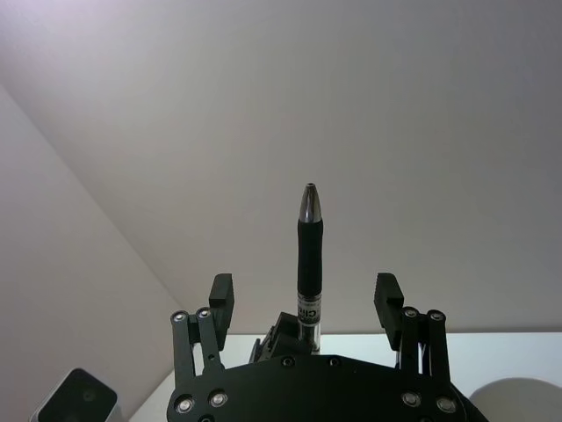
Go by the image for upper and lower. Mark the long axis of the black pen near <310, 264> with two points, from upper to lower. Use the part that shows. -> <310, 183> and <310, 352>
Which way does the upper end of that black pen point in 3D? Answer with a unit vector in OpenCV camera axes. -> x=-0.03, y=-0.93, z=-0.37
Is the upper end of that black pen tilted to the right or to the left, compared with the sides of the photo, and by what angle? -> 0°
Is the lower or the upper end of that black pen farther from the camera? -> The lower end
